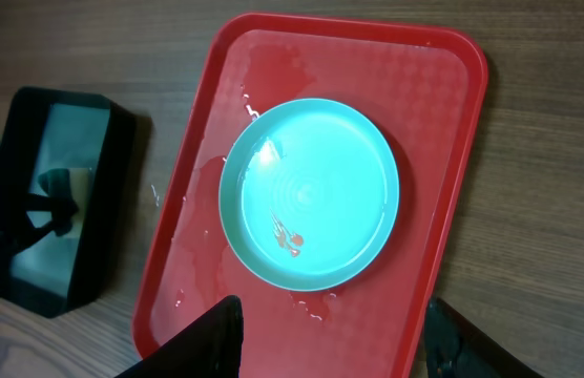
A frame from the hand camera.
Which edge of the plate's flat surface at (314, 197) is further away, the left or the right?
left

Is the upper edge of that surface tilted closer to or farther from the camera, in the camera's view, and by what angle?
5° farther

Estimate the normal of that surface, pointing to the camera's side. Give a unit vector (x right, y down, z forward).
x=-0.42, y=-0.10, z=-0.90

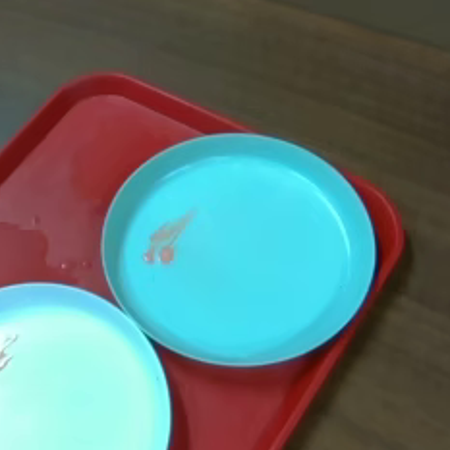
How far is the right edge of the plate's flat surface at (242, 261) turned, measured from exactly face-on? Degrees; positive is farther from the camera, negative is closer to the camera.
4

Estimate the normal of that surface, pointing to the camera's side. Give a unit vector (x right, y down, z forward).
x=0.03, y=-0.51, z=-0.86

